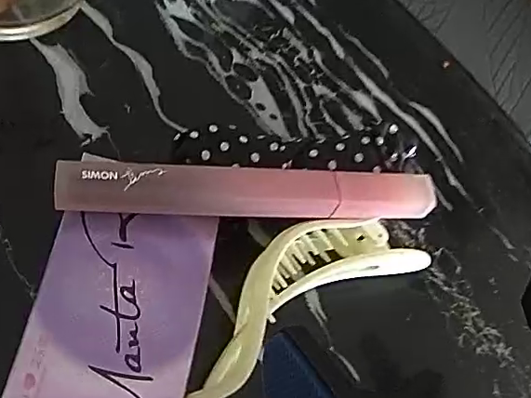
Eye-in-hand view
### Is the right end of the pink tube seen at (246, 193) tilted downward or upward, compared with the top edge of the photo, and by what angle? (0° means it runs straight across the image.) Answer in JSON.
{"direction": "down", "degrees": 3}

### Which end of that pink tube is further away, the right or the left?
the right end

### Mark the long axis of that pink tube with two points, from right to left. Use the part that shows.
(436, 201) and (54, 183)

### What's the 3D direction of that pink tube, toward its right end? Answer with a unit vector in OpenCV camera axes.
(0.96, 0.04, 0.28)

